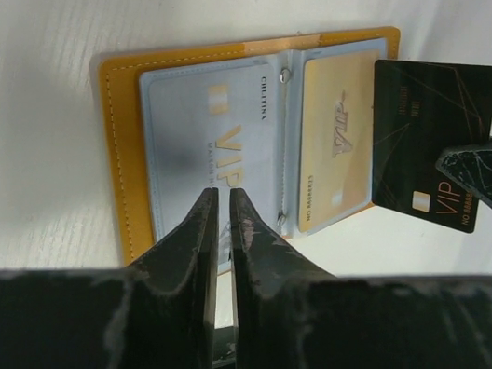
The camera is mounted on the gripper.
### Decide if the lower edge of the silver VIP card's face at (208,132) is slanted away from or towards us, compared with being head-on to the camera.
away from us

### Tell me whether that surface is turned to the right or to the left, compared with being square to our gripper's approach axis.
to the right

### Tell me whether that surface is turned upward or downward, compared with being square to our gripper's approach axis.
upward

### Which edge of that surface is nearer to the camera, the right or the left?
the left edge

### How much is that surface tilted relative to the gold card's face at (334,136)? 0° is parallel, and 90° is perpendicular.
3 deg

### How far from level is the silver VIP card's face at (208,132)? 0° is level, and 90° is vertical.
2 deg

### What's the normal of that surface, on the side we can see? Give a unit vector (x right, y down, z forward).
(0.56, 0.35, -0.75)

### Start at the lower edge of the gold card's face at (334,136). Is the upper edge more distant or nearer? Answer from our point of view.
nearer

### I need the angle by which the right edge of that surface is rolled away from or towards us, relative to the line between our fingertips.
34 deg away from us

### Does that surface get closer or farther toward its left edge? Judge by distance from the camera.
closer

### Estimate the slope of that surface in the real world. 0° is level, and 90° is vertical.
3 deg

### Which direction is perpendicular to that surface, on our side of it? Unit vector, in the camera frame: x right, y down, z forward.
(0.59, 0.33, -0.74)

